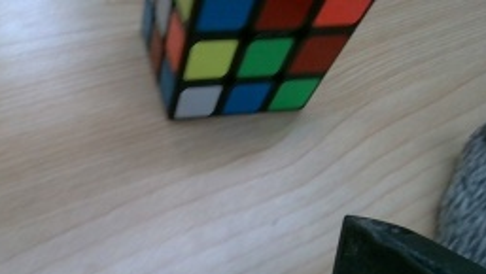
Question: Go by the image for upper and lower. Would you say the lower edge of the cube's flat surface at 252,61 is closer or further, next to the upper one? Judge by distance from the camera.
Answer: Further

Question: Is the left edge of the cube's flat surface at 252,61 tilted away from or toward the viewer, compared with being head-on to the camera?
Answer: Toward

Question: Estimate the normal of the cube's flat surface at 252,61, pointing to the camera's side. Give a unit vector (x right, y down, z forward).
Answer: x=0.31, y=0.74, z=-0.60

